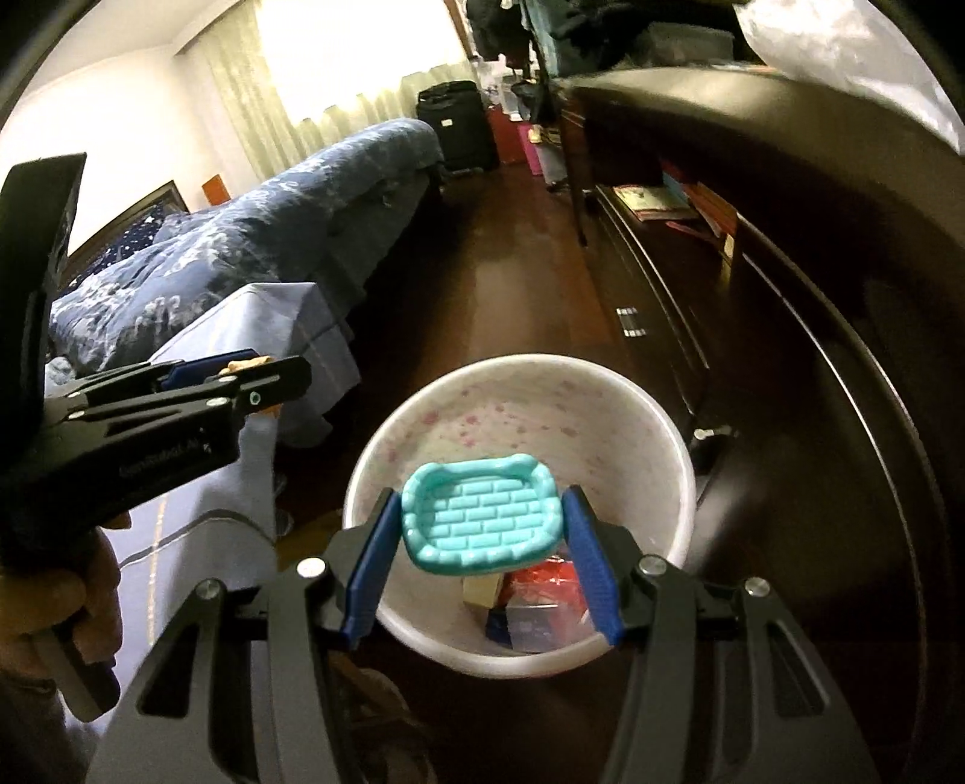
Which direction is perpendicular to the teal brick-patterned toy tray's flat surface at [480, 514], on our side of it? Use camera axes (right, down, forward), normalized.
x=0.01, y=-0.72, z=-0.69
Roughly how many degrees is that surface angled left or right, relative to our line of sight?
1° right
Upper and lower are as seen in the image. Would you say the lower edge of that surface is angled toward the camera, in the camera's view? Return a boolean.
true
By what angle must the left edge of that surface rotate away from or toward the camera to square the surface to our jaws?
turn it 1° away from the camera
